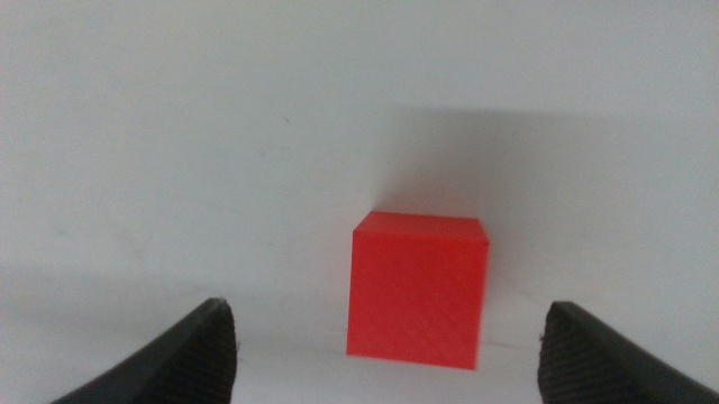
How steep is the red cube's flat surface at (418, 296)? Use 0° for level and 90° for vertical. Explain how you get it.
Normal (right, down, forward): (-0.14, 0.15, -0.98)
Up: (-0.13, 0.17, -0.98)
Result: 1 degree
